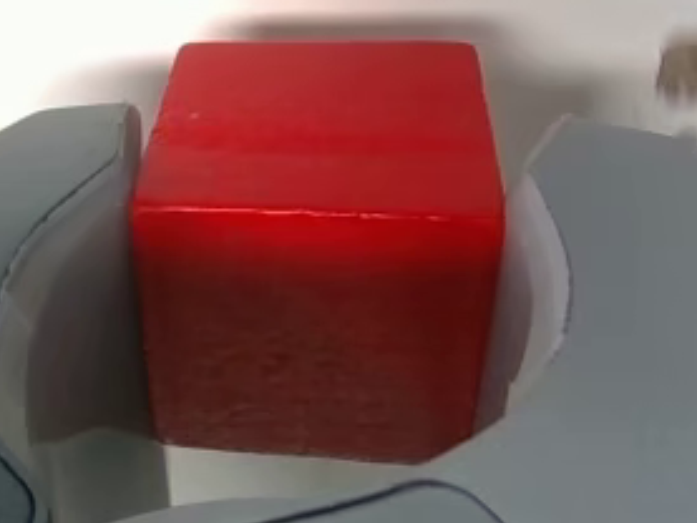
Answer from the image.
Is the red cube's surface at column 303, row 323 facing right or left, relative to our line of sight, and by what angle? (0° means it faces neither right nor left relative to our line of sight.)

4° left

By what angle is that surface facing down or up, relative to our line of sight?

39° down

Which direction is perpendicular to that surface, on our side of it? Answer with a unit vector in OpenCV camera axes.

[-0.02, 0.58, -0.81]

